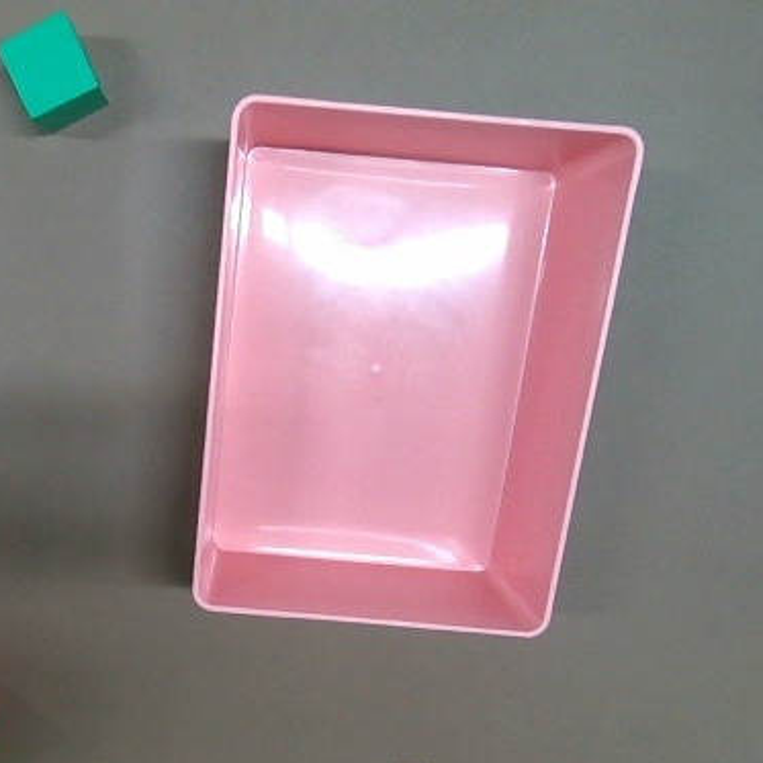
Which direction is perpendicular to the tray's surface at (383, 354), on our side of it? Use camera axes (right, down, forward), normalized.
(0.17, 0.12, -0.98)
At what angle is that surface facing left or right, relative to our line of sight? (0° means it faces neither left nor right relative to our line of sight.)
10° right
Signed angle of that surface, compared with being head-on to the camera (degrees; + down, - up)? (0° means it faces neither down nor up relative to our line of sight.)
5
